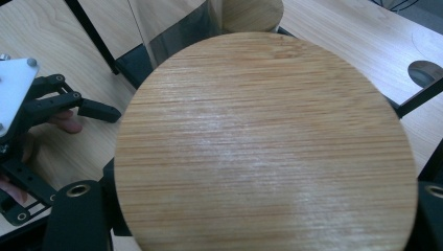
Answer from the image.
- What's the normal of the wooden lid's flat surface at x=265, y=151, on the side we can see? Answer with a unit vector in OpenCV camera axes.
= (-0.02, -0.33, -0.94)
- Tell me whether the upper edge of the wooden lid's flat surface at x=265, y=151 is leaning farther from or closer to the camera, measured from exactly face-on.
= Farther.
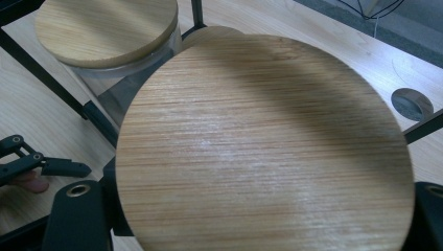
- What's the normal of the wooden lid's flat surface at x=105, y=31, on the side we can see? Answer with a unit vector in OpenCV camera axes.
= (0.03, -0.45, -0.89)
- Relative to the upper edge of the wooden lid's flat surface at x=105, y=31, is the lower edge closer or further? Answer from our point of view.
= Closer.
